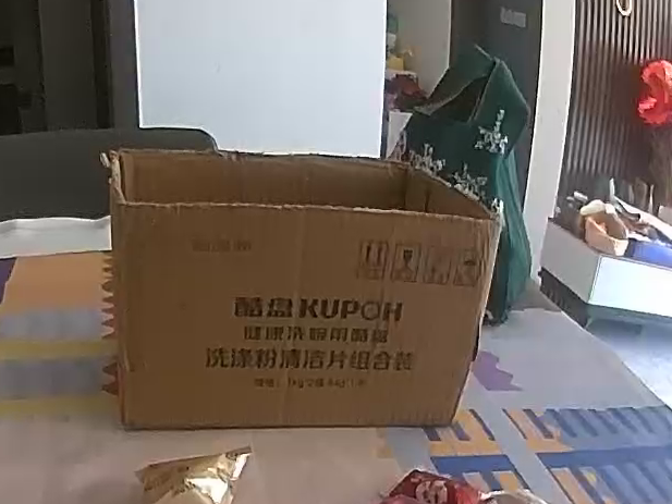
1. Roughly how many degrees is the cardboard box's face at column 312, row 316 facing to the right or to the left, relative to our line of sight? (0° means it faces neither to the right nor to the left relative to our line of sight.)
To the right by 14 deg.
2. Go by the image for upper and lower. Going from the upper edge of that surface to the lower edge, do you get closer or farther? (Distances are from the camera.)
Farther.
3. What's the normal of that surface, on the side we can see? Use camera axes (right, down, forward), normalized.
x=0.26, y=0.36, z=-0.90
